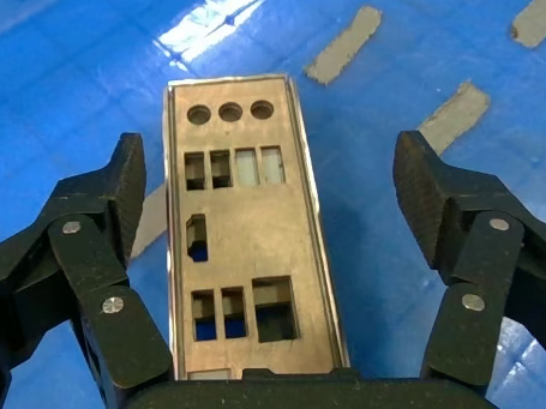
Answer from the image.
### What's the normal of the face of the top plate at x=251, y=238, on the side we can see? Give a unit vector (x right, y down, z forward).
[0.03, -0.43, -0.90]

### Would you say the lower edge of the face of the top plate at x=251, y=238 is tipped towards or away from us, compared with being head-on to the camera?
towards

